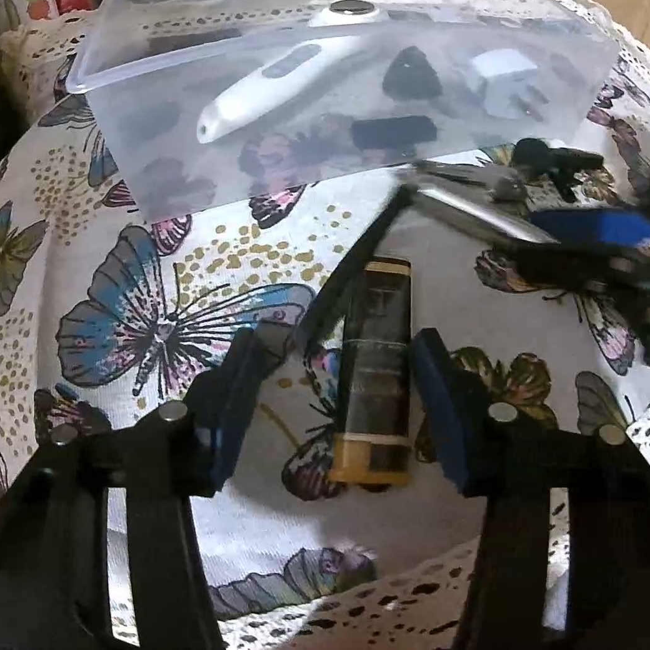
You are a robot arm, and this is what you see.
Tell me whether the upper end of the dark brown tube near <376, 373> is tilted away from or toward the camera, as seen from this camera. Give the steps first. Ends: upper <385, 257>; lower <364, 487>
Axis, lower to upper (right, down, forward): x=0.14, y=-0.90, z=0.41
Result: Away.
